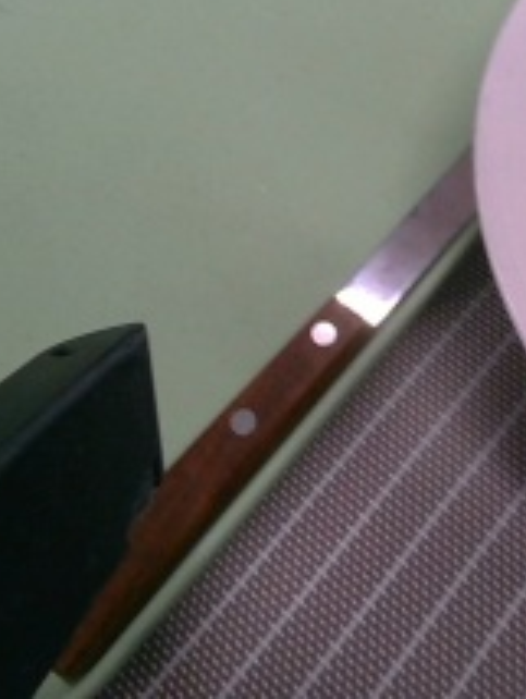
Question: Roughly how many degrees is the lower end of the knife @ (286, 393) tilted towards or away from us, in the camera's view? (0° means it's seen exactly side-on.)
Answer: 10 degrees towards

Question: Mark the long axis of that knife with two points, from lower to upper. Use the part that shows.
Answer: (52, 669) and (482, 163)

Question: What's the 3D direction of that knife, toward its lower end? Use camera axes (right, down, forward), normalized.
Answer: x=-0.65, y=0.74, z=-0.17

